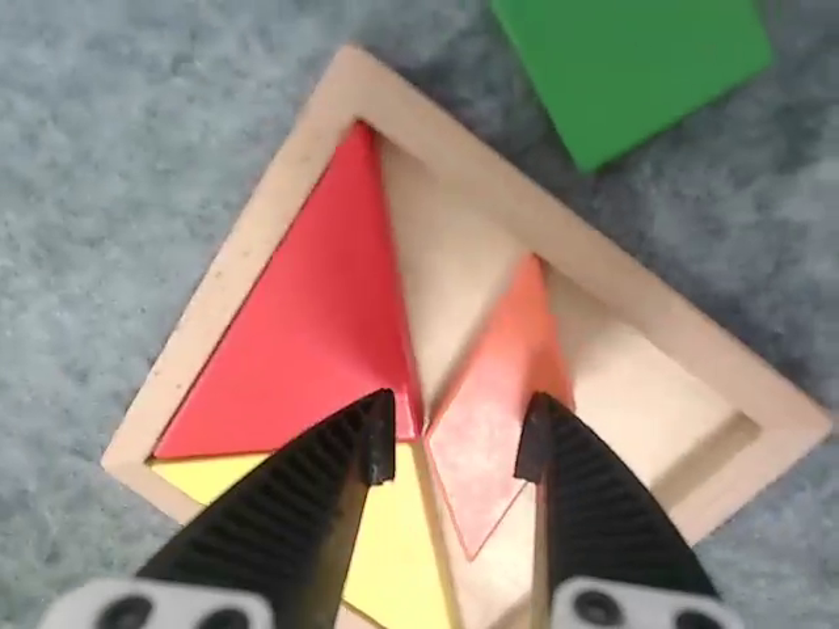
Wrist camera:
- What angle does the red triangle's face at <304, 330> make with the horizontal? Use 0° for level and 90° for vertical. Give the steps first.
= Normal (right, down, forward): (-0.21, 0.33, -0.92)
Up: (-0.22, 0.32, -0.92)
Result: 1 degree
